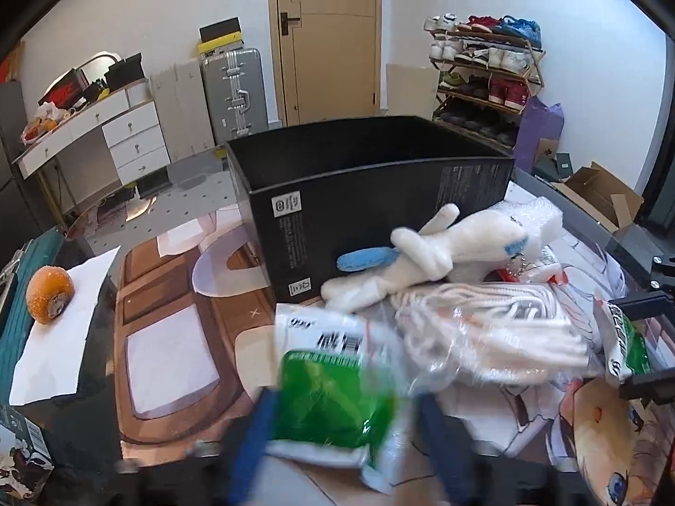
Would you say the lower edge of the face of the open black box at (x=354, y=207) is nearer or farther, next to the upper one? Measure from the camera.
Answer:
farther
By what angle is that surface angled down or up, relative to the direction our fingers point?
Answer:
35 degrees down
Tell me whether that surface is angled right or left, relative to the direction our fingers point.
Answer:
right
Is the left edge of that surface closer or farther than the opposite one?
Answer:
closer
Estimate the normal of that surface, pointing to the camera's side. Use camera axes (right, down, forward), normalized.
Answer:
[0.42, 0.54, -0.73]
